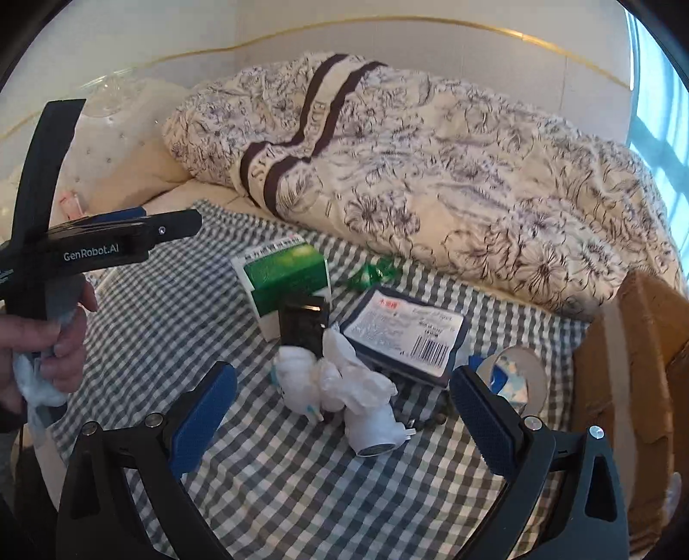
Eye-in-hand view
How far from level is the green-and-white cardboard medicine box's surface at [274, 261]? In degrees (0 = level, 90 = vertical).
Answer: 3 degrees
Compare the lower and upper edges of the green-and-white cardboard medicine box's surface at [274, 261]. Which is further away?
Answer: The upper edge
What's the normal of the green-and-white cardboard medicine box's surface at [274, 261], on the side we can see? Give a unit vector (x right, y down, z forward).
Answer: (-0.05, -0.77, -0.64)
